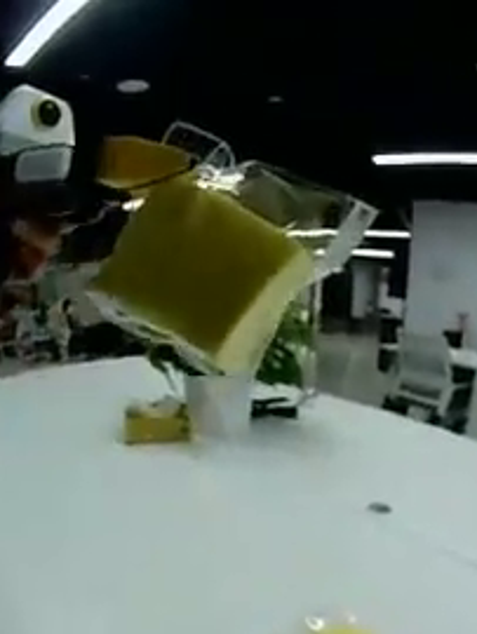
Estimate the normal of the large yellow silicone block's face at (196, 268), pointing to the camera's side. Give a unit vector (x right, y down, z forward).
x=-0.28, y=-0.21, z=-0.94
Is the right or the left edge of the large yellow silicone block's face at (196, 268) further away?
left
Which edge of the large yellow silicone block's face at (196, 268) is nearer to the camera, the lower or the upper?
lower
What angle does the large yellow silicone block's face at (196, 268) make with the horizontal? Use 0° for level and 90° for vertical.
75°
